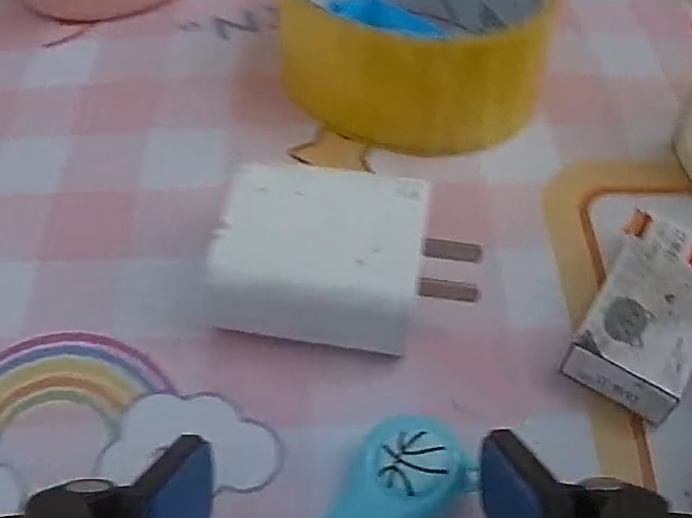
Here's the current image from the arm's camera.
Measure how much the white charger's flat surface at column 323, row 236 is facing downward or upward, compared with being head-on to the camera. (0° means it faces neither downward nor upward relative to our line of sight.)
Up by 36 degrees
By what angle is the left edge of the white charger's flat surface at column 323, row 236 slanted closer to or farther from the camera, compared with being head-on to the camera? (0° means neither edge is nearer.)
Farther by 1 degree
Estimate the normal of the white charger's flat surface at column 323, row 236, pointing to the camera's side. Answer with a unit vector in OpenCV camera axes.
[0.00, -0.56, -0.83]
